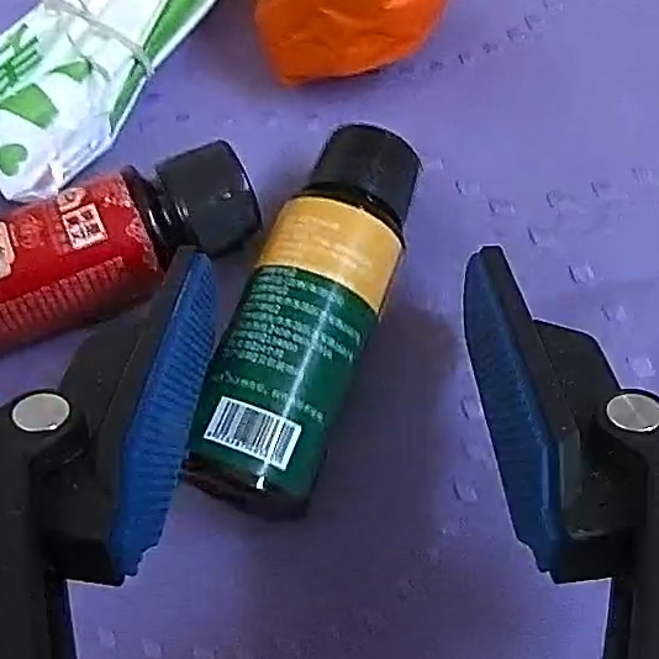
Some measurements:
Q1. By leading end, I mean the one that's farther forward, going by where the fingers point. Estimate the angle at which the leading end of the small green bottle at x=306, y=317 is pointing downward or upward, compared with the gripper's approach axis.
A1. 31 degrees upward

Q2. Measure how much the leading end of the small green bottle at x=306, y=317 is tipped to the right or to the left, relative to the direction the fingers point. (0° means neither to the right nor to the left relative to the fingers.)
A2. 22 degrees to the right

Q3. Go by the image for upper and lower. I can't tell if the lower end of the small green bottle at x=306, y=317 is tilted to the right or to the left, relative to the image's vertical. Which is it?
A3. To the left

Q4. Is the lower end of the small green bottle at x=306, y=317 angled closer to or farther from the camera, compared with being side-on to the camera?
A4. Closer to the camera

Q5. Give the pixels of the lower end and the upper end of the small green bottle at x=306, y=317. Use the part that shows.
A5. x=227, y=501 and x=383, y=129

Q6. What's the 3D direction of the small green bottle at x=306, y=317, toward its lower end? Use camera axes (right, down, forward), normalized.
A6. x=-0.33, y=0.85, z=-0.40

